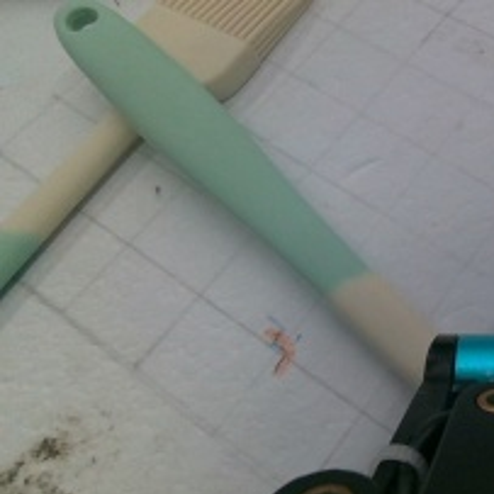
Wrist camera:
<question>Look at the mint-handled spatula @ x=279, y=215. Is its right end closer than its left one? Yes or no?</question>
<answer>yes</answer>
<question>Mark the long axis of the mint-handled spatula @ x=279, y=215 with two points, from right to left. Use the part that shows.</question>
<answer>x=435, y=364 and x=62, y=7</answer>
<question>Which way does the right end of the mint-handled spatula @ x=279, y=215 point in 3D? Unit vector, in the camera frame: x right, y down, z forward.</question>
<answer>[0.58, 0.64, -0.51]</answer>
